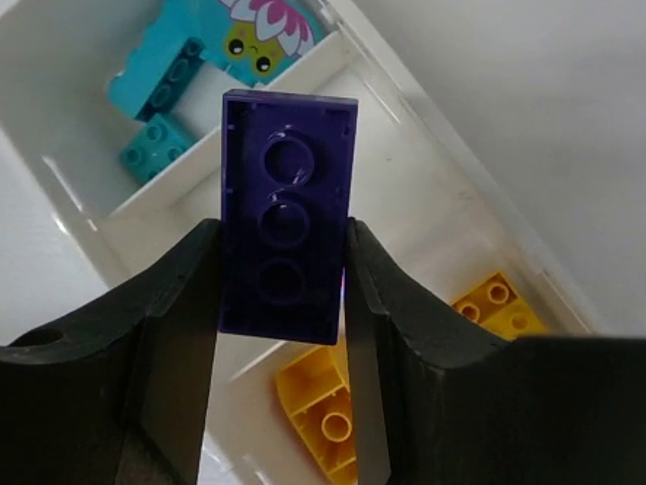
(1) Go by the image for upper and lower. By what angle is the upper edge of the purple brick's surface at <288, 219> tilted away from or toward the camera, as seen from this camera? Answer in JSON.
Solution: {"direction": "toward", "degrees": 19}
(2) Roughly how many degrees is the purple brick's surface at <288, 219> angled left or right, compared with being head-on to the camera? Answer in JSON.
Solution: {"direction": "left", "degrees": 5}
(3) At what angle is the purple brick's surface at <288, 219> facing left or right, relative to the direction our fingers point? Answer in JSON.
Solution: {"direction": "left", "degrees": 3}
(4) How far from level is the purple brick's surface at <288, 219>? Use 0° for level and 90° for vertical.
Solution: 15 deg
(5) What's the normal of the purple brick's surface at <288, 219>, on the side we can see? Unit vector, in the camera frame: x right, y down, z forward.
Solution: x=-0.02, y=0.37, z=-0.93
